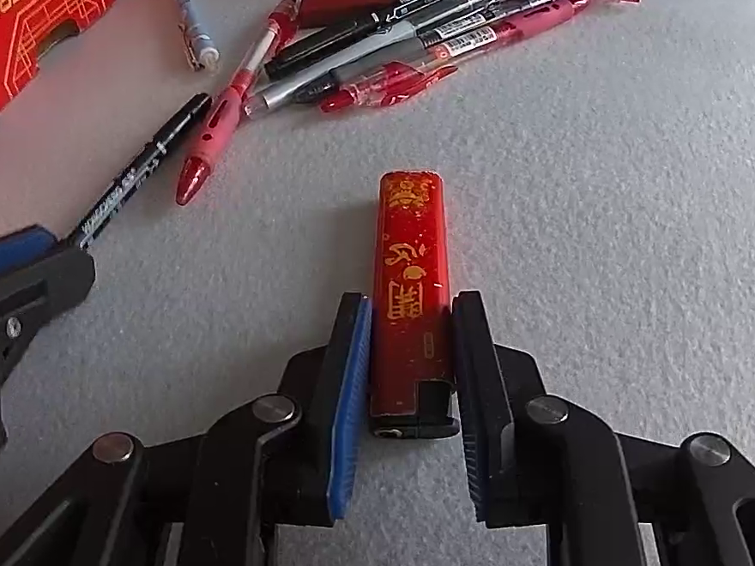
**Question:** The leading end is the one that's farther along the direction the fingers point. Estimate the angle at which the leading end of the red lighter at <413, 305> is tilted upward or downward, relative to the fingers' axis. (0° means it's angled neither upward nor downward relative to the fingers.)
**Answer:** 28° up

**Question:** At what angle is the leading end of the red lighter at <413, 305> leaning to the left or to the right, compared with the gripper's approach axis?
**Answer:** 1° right

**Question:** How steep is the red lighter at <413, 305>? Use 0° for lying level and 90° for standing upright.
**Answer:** 3°

